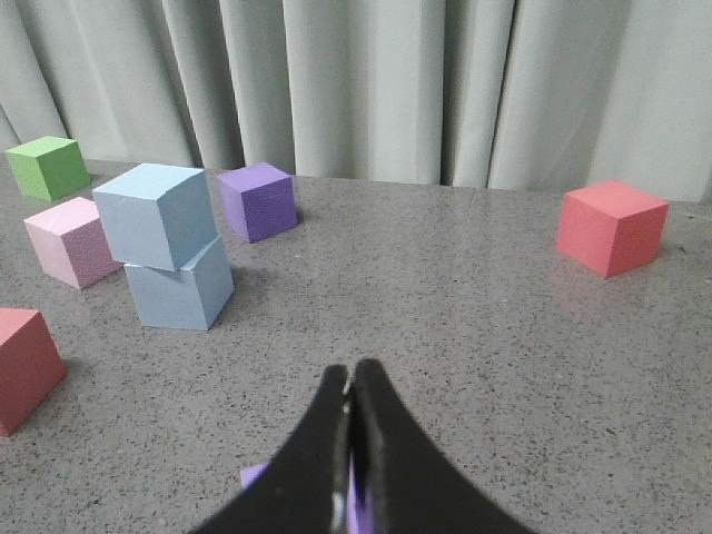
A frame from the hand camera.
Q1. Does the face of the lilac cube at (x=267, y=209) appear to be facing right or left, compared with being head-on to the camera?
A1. Right

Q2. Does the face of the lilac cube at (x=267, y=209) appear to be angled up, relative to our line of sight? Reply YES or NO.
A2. NO

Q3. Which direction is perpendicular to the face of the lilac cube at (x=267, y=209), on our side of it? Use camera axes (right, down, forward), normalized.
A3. x=0.61, y=0.39, z=-0.69

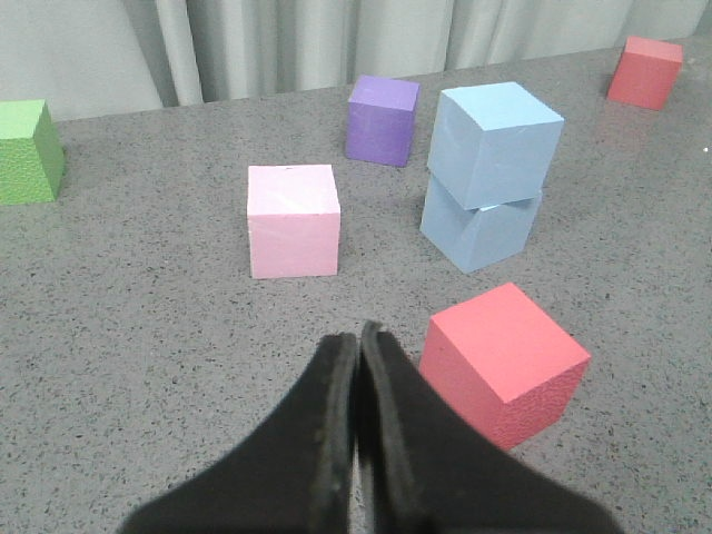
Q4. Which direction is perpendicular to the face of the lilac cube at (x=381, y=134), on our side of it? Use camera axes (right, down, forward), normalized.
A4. x=-0.23, y=0.66, z=-0.71

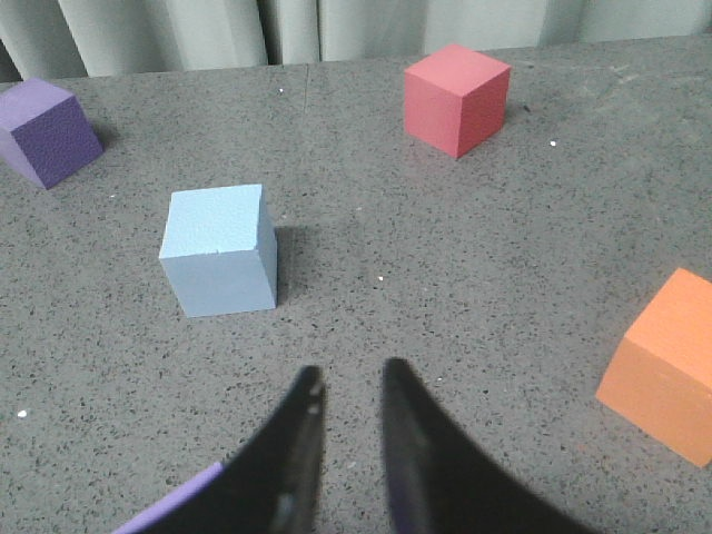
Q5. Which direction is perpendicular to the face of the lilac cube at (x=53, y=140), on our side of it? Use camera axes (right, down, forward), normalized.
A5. x=0.82, y=0.40, z=-0.41

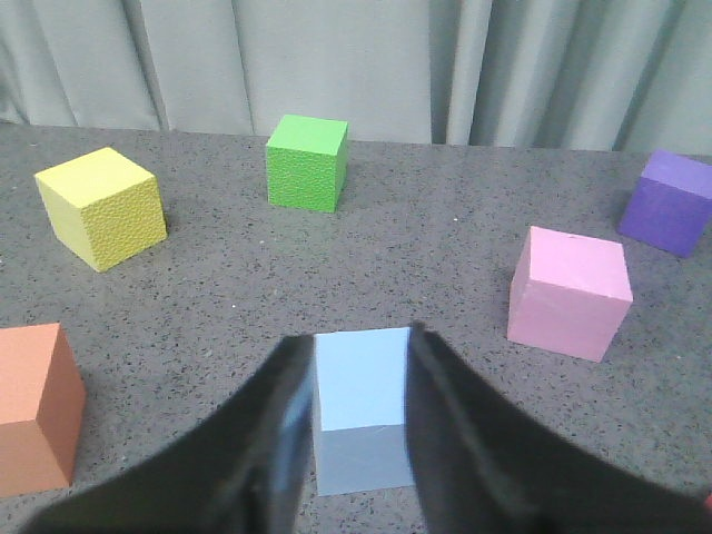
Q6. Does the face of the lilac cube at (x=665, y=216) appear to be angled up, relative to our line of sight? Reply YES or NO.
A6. NO

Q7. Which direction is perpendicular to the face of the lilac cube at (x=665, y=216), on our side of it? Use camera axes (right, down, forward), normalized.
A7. x=-0.58, y=0.52, z=-0.62

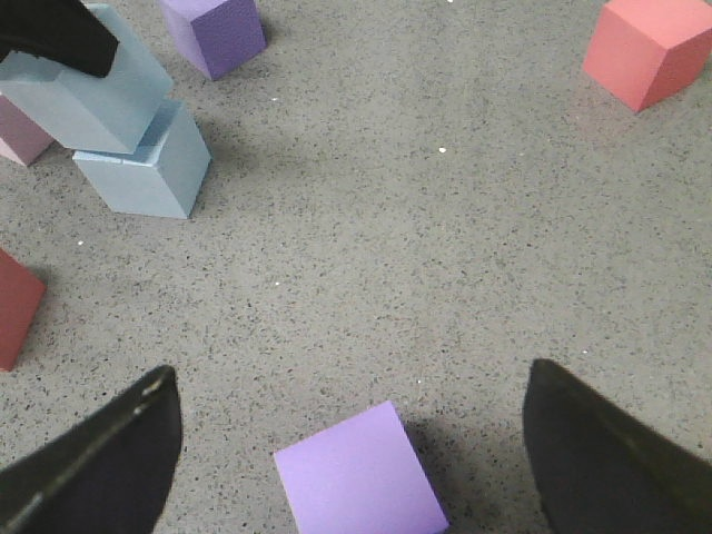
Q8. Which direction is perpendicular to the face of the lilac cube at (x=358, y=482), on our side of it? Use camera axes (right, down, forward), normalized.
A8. x=-0.06, y=-0.49, z=-0.87

